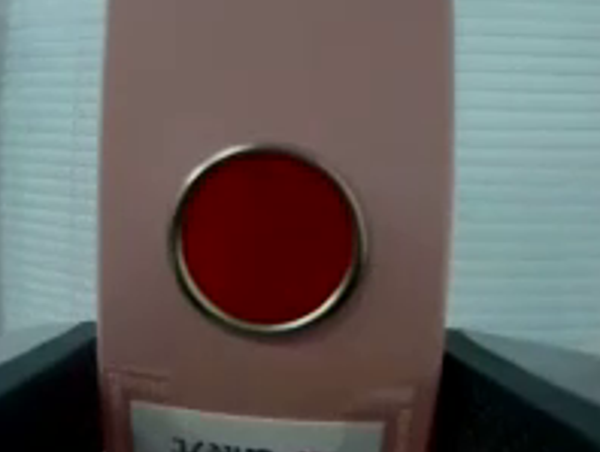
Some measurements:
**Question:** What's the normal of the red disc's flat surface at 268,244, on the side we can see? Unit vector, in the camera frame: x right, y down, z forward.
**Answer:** x=-0.01, y=0.20, z=-0.98

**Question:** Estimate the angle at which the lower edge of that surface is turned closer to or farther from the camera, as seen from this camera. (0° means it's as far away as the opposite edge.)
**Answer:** 14° farther from the camera

